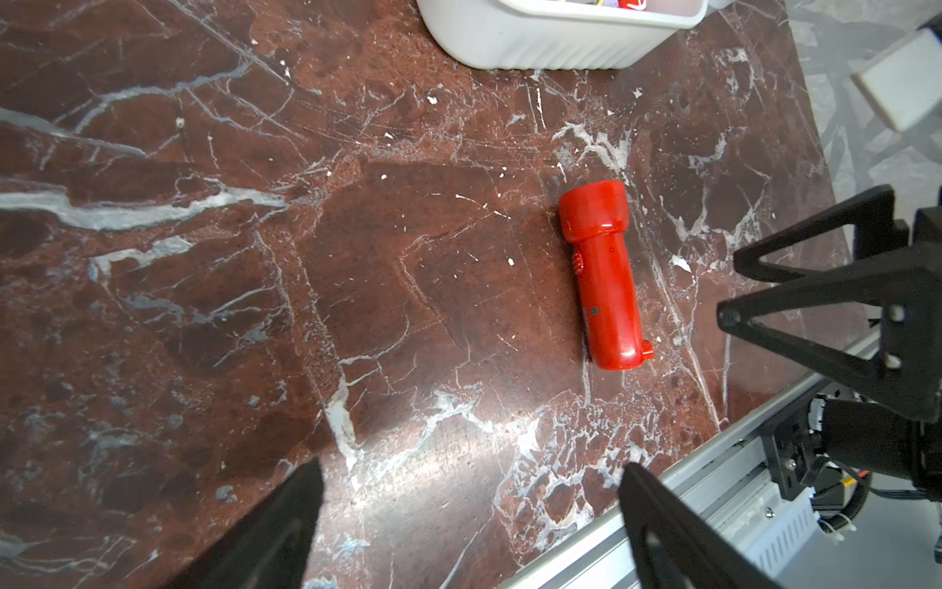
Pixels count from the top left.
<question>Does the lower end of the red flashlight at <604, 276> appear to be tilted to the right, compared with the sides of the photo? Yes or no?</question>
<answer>yes</answer>
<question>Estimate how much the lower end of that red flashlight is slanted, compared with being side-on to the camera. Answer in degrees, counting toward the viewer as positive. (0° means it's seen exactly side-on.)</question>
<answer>-4</answer>
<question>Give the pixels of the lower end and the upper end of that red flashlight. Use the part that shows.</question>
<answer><618, 370> and <590, 183></answer>
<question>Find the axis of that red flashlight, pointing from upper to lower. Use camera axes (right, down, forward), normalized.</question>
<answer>x=0.18, y=0.98, z=0.05</answer>
